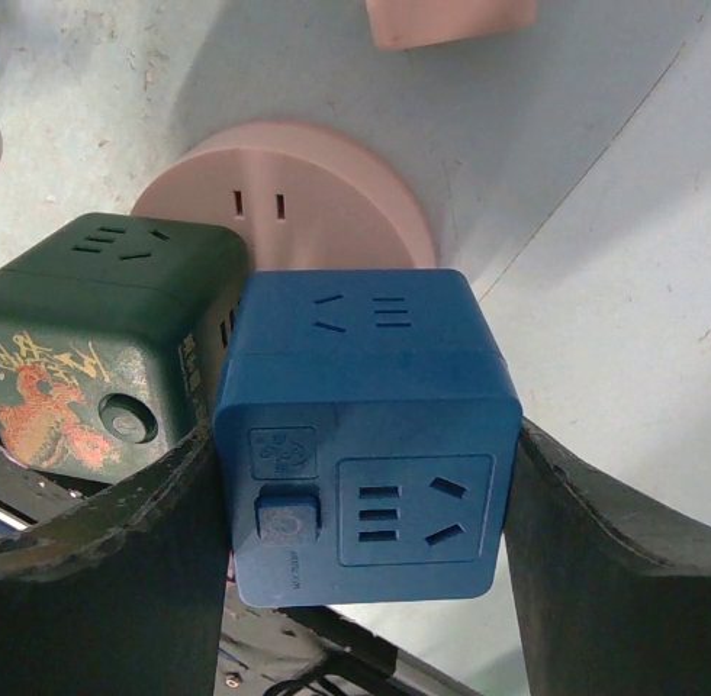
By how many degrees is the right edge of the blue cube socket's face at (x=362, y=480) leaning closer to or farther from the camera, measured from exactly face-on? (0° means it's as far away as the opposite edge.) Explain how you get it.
Normal (right, down, forward): x=0.03, y=0.49, z=-0.87
Result: Farther by 3 degrees
